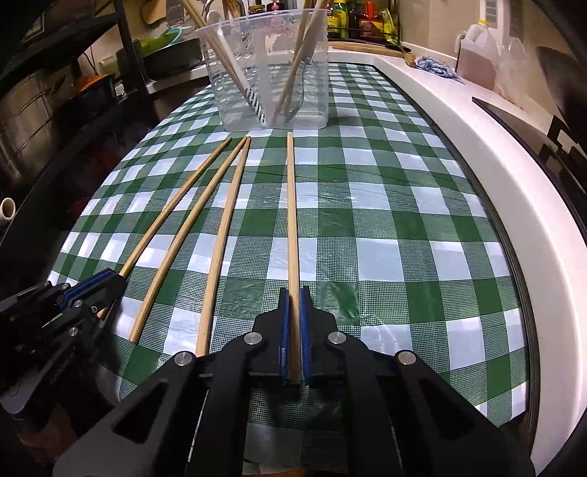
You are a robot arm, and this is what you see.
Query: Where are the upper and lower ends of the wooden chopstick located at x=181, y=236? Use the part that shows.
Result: x=246, y=137 and x=132, y=342
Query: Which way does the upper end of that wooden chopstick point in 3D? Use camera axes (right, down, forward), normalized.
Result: (0.21, -0.79, 0.57)
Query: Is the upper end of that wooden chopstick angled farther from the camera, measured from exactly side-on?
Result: yes
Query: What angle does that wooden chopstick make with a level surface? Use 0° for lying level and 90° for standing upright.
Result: 0°
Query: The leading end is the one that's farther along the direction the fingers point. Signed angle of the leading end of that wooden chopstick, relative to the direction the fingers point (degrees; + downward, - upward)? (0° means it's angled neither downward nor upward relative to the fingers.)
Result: -40
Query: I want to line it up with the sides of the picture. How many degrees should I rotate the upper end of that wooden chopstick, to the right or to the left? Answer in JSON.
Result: {"turn": "left", "degrees": 29}
